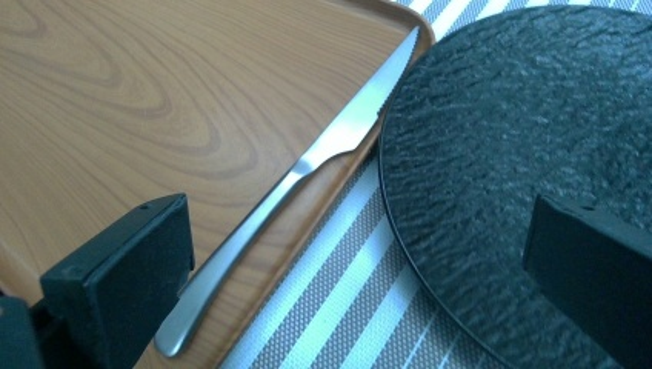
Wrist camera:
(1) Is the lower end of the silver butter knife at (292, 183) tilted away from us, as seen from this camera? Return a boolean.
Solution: false
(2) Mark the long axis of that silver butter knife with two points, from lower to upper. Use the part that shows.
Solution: (149, 343) and (425, 35)
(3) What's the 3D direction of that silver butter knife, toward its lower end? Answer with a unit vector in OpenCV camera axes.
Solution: x=-0.63, y=0.73, z=-0.26
